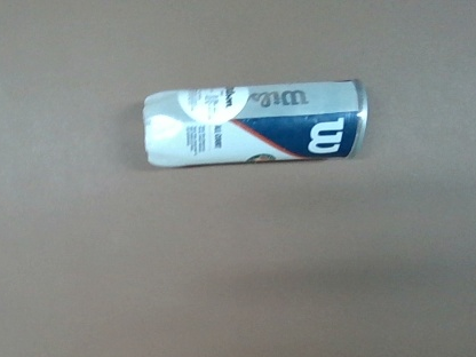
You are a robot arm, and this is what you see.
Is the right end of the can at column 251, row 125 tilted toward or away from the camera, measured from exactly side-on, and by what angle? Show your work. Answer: Ends: right column 367, row 116; left column 144, row 133
Axis, left to right (right, down, forward): x=0.99, y=-0.06, z=0.10
Result: 8° away
